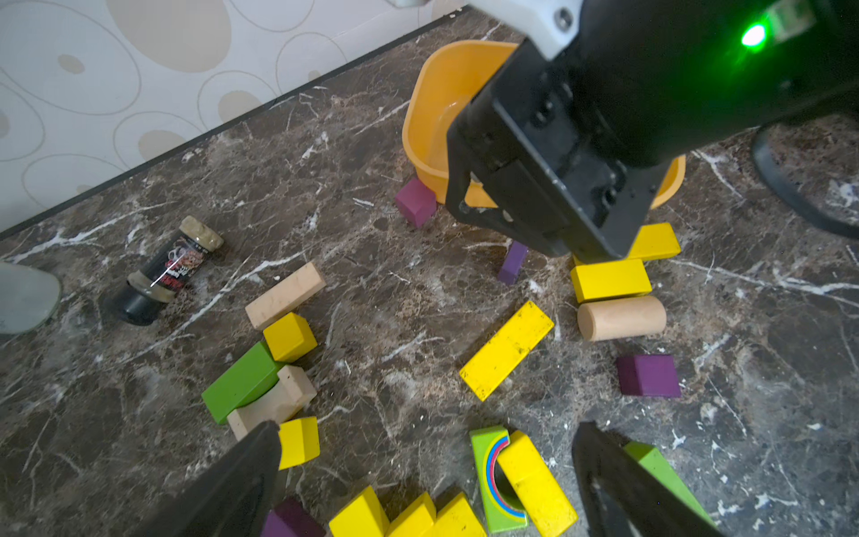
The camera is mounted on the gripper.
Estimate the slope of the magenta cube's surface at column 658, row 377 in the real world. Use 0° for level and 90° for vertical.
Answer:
1°
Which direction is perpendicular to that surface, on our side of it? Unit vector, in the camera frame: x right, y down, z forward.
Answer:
[-0.09, -0.33, -0.94]
